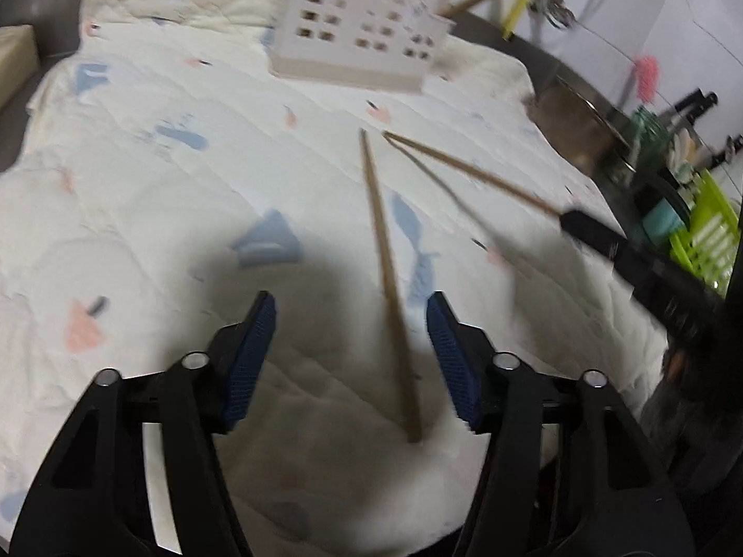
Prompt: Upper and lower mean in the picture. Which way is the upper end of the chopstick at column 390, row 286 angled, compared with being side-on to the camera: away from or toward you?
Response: Away.

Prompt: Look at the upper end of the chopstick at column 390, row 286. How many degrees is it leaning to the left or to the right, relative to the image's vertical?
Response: Left by 10 degrees.

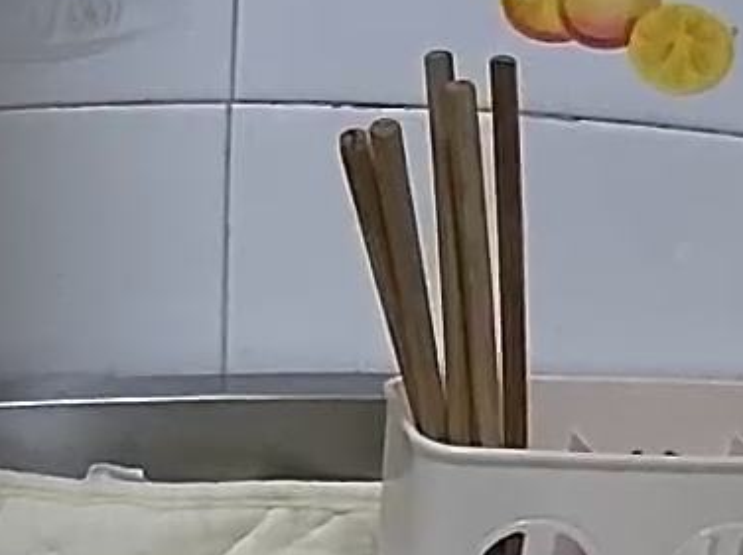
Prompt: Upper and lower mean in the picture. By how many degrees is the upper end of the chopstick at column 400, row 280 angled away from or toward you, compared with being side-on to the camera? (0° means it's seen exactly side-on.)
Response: Toward by 33 degrees.

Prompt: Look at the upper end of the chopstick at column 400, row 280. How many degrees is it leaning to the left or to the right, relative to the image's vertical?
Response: Left by 12 degrees.

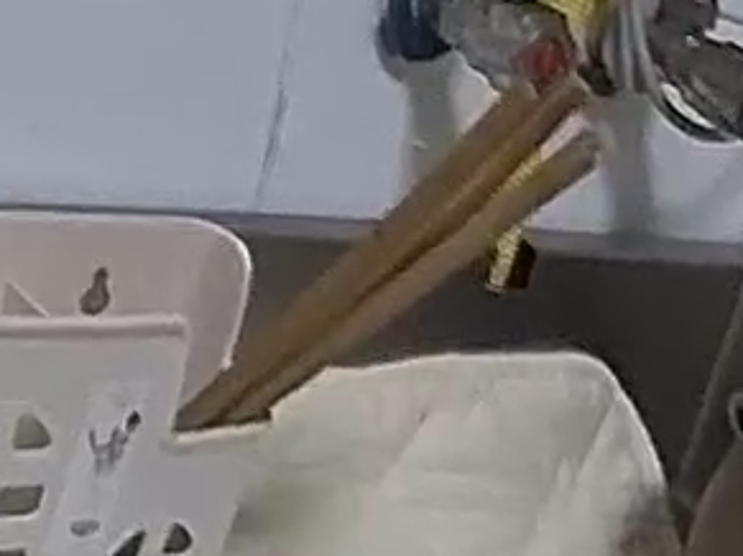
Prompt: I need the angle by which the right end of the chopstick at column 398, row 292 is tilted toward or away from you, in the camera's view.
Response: Toward by 13 degrees.

